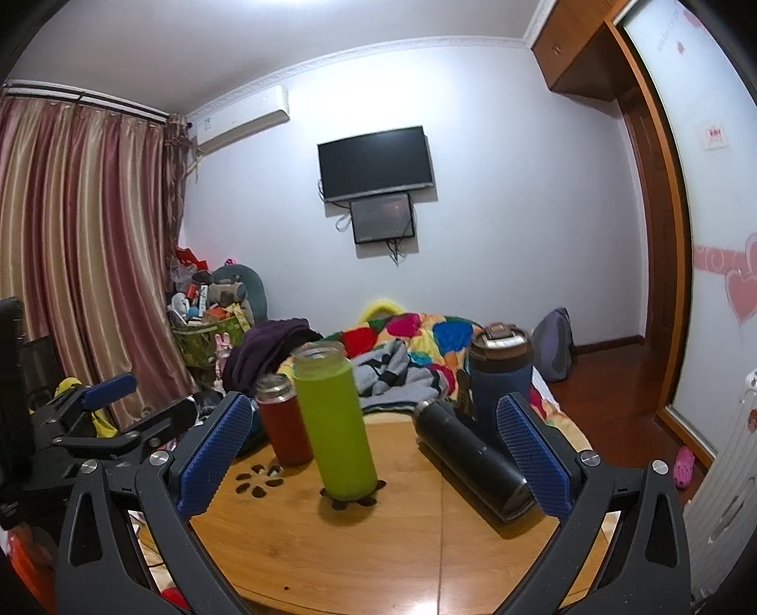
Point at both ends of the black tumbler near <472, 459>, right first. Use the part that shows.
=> <529, 509> and <416, 406>
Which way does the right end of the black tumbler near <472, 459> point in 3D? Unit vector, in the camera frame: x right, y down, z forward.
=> x=0.31, y=0.11, z=-0.94
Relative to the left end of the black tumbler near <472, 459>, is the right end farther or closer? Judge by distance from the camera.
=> closer
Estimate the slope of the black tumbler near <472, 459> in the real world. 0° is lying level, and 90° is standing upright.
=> 0°
